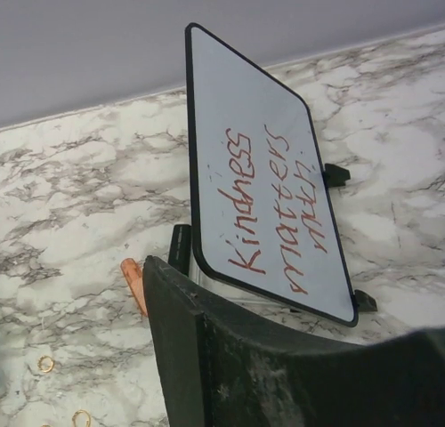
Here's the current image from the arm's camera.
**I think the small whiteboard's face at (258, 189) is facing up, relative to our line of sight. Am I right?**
Yes

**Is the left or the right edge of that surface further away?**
The right edge

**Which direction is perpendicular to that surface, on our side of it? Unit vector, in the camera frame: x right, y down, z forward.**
(0.76, -0.36, -0.55)

